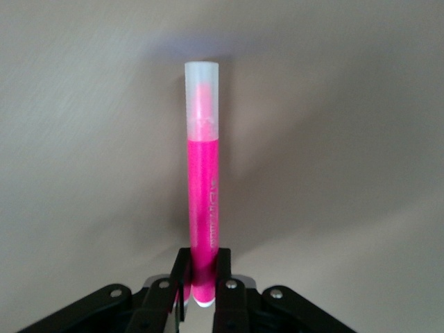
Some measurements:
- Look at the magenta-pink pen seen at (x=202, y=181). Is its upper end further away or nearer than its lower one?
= Nearer.
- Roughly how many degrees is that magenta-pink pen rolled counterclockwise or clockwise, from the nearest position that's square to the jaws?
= 1° clockwise.
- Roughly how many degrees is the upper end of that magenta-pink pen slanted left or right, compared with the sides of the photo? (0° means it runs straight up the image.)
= 0°.
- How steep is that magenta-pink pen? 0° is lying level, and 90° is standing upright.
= 7°.
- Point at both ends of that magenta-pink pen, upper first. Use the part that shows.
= (x=201, y=61) and (x=203, y=307)
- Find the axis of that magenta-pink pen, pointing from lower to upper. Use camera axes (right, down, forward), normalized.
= x=0.01, y=-0.97, z=-0.23
